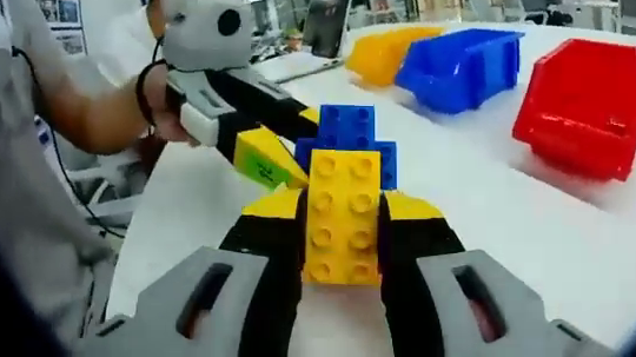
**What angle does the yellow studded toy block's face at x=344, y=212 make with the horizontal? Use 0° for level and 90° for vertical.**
43°

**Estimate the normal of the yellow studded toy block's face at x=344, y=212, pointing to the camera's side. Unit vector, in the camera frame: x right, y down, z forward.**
x=-0.09, y=-0.15, z=-0.98

